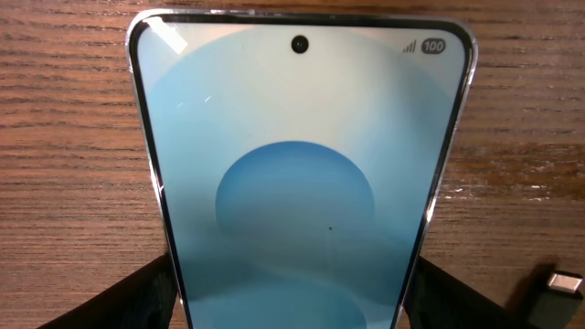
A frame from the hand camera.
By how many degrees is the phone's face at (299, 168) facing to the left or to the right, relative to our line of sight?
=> 2° to the right
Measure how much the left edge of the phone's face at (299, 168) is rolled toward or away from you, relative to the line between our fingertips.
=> 1° toward me
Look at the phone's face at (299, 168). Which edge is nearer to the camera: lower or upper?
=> the upper edge
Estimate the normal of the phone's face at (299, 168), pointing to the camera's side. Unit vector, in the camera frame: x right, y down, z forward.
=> x=0.01, y=0.42, z=-0.91
